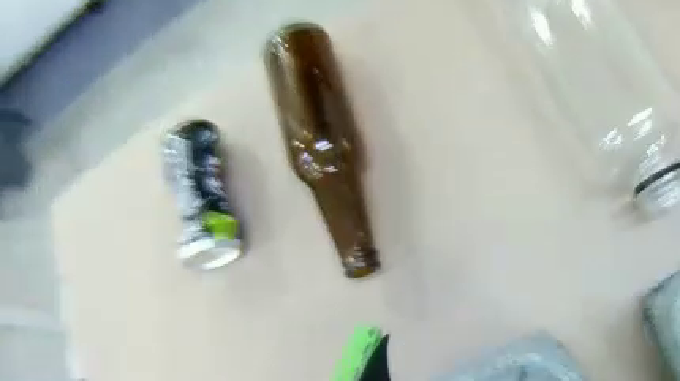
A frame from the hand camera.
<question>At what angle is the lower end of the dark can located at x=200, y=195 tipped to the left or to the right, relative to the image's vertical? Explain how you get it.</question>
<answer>Ends: lower x=217, y=268; upper x=187, y=121
Result: Right by 12 deg.</answer>
